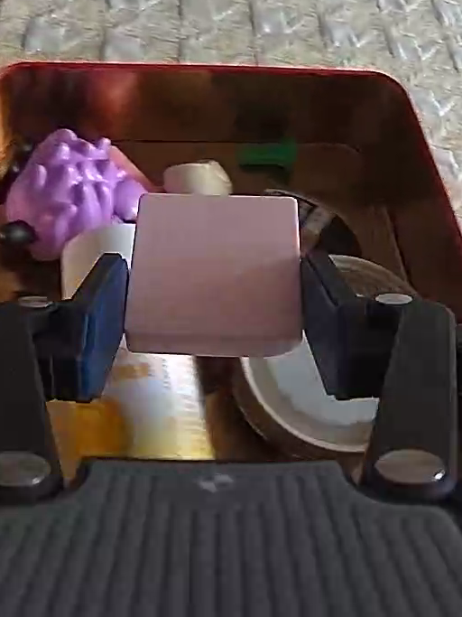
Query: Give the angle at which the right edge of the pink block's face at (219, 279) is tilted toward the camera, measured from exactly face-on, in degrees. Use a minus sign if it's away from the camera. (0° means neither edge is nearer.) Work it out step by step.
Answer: Normal (right, down, forward): [-0.03, -0.31, -0.95]
Result: 3
